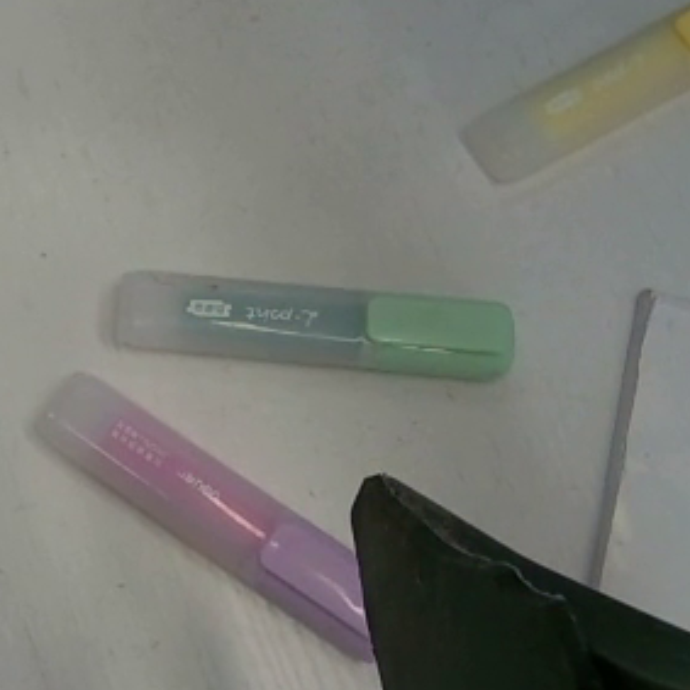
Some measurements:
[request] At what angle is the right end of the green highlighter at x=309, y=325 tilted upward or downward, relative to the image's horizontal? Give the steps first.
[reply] Ends: right x=515, y=346; left x=116, y=306
Result: 6° down.
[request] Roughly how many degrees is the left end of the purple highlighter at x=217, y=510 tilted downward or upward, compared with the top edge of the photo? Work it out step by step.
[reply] Ends: left x=54, y=394; right x=390, y=632
Result: 35° up.
